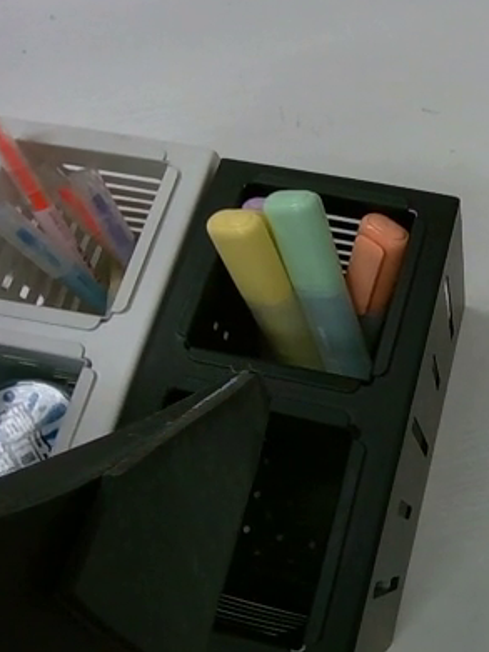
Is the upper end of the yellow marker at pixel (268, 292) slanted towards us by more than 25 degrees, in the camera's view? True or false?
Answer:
true
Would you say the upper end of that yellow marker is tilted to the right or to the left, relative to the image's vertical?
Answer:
to the left
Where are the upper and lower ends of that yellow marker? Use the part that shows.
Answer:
(226, 207) and (309, 374)
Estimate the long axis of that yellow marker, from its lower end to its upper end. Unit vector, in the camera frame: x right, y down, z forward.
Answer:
[-0.37, -0.69, -0.62]
